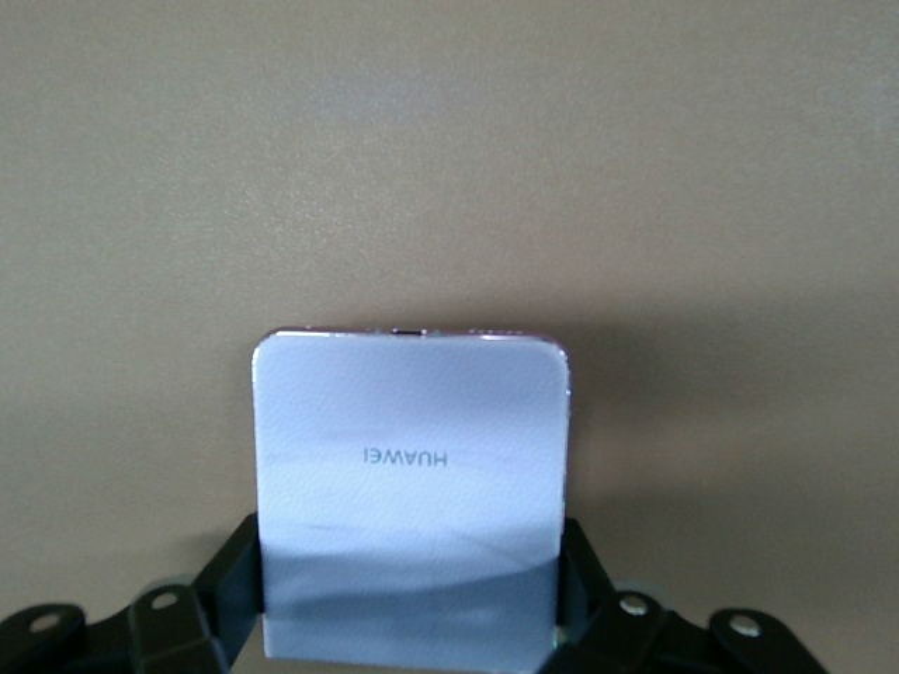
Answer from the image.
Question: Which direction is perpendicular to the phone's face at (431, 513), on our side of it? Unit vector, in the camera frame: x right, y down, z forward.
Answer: x=-0.12, y=0.13, z=-0.98

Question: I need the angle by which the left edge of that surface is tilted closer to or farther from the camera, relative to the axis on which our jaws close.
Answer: 7 deg farther

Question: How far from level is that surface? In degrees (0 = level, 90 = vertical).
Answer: 6 deg

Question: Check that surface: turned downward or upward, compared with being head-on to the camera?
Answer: down

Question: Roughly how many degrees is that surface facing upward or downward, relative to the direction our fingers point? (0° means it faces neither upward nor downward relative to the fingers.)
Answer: 1 deg down

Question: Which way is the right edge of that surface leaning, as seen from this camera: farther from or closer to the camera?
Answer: closer

